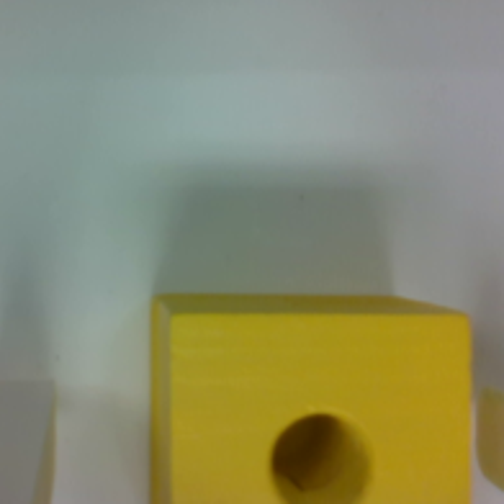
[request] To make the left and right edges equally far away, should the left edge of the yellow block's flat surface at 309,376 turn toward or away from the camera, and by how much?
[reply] Turn it away from the camera by 16 degrees
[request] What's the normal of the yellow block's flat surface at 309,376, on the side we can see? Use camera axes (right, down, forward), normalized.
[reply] x=0.21, y=0.03, z=-0.98
